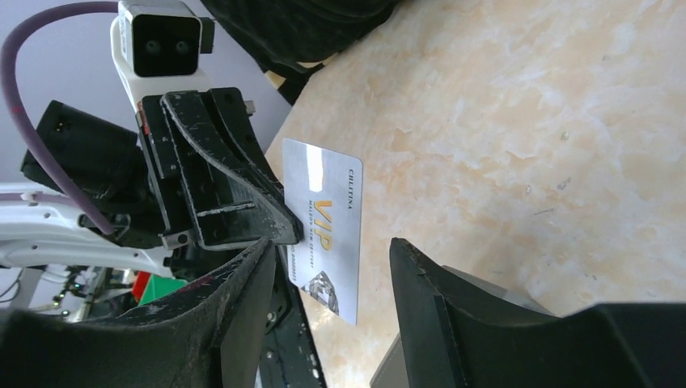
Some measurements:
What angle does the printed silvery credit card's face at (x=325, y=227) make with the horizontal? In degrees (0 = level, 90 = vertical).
32°
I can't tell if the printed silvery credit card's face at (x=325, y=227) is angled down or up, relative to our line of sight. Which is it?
Down
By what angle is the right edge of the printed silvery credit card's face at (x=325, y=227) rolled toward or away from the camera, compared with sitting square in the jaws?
45° toward
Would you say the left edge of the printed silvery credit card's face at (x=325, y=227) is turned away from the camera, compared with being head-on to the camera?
Yes
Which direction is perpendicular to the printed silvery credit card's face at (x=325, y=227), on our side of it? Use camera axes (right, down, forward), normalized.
(-0.70, 0.25, -0.67)
